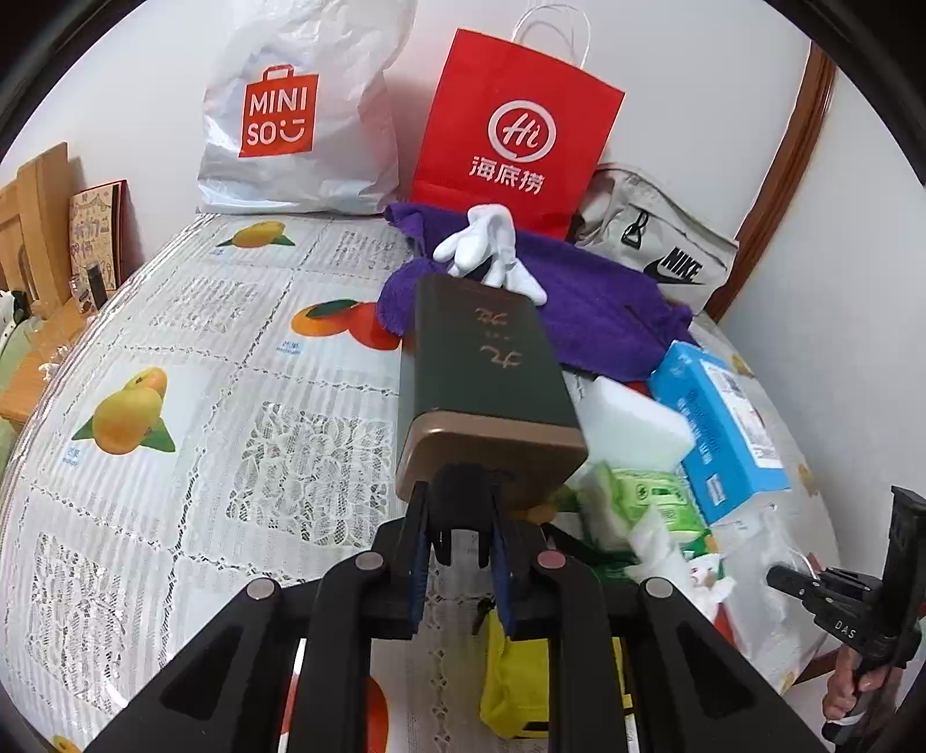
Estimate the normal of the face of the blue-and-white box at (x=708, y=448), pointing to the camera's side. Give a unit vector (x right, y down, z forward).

[-0.97, -0.10, -0.21]

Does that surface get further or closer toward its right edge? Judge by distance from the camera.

Closer

